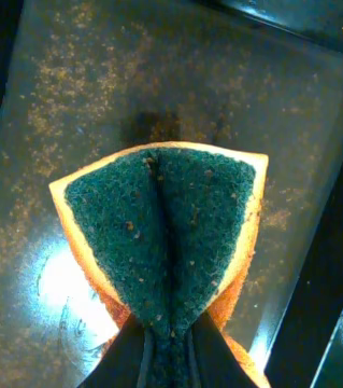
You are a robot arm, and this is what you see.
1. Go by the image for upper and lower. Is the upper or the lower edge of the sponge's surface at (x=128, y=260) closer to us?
the lower edge
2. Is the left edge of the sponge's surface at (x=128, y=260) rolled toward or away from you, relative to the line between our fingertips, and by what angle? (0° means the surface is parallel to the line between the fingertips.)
2 degrees away from me
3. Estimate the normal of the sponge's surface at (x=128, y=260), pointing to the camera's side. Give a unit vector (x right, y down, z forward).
(-0.03, -0.40, -0.92)
